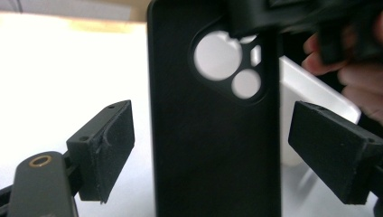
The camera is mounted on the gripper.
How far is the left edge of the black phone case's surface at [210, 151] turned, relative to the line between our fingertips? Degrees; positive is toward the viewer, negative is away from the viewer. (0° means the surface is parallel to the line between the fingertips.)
6
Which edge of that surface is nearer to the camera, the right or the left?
left
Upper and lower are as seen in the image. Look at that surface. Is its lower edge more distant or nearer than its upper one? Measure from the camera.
nearer
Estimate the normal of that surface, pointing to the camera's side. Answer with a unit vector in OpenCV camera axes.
x=0.10, y=-0.35, z=-0.93
